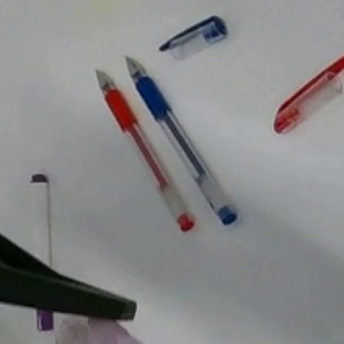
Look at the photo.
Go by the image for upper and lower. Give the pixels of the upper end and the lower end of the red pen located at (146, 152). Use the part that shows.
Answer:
(98, 70) and (191, 229)
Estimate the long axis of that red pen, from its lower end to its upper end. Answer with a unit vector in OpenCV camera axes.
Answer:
(-0.46, -0.74, 0.49)
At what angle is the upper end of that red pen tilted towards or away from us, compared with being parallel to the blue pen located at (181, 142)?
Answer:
2 degrees towards
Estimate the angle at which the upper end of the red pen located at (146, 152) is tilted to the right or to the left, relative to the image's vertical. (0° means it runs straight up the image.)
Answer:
30 degrees left
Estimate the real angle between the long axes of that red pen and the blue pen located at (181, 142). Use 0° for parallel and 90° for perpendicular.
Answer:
2 degrees
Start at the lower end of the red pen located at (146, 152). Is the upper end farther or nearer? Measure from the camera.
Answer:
Farther
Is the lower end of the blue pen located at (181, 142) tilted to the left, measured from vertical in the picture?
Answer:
No
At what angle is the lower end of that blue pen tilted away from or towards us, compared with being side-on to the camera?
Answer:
33 degrees towards
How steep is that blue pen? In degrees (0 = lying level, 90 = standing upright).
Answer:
2 degrees
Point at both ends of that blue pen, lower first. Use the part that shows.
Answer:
(232, 223) and (127, 56)
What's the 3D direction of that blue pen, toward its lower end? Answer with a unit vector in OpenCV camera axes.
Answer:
(0.47, 0.72, -0.51)
